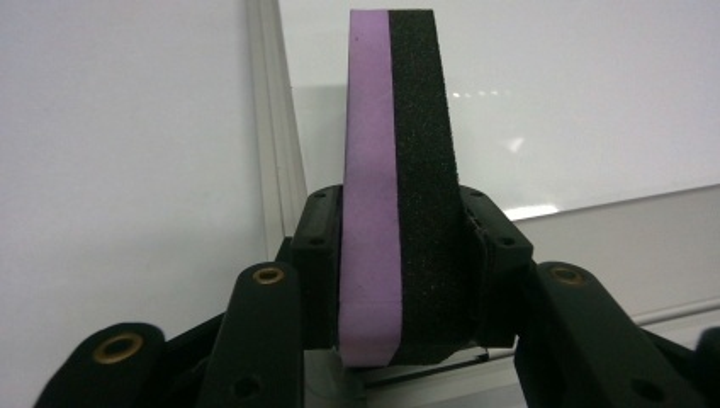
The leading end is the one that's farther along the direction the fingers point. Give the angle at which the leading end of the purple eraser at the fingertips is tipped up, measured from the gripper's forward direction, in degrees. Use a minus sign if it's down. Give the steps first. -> Ends: upper <364, 10>; lower <373, 366>
Axis, lower to upper (right, down, forward): [-0.01, -0.91, 0.41]
Fingers: [0.00, -0.30, 0.95]
Result: 48
